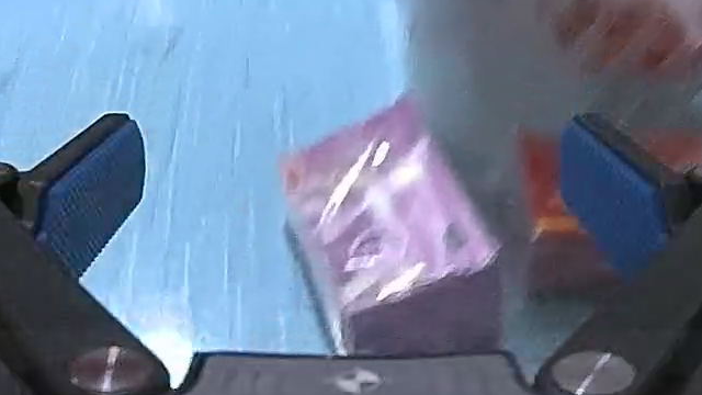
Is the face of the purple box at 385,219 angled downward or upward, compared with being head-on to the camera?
Up
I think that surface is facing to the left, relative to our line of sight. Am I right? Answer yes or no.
Yes
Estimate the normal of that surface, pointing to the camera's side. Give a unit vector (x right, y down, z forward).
(-0.33, -0.67, -0.66)
